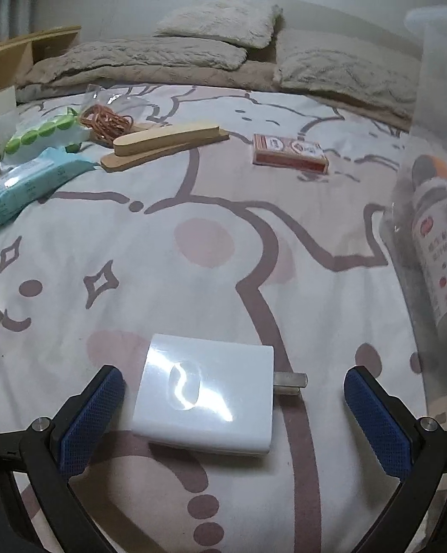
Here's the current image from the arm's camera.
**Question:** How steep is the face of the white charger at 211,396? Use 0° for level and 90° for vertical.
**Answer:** 3 degrees.

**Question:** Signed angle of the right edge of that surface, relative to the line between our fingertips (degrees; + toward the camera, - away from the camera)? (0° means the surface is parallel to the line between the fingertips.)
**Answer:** -2

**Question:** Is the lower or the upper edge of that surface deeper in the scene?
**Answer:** Upper.

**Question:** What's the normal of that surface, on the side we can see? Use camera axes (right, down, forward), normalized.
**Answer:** x=0.01, y=-0.67, z=-0.74

